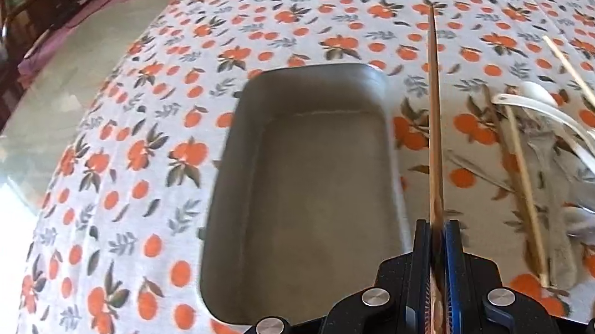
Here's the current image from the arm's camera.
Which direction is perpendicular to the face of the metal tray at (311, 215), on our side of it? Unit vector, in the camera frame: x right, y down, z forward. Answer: [-0.21, -0.61, -0.77]
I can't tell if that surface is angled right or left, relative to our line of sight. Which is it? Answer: left
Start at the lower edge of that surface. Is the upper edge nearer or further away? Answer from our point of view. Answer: further away
